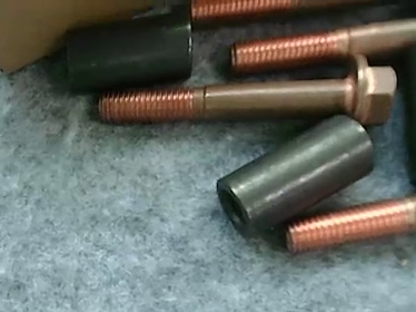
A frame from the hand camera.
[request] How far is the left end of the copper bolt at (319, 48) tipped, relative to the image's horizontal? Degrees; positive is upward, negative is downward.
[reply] -9
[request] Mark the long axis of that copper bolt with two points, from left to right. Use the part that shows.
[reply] (232, 62) and (415, 33)
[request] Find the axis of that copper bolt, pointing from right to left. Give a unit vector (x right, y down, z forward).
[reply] [-0.99, 0.09, 0.05]
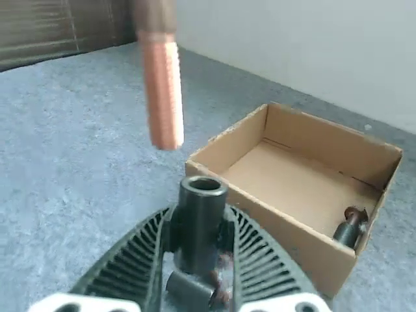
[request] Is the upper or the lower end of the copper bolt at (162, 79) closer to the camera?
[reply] upper
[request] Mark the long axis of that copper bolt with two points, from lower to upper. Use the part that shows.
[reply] (167, 149) and (155, 0)
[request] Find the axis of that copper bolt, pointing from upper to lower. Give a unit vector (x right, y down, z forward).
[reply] [0.01, 0.89, 0.46]
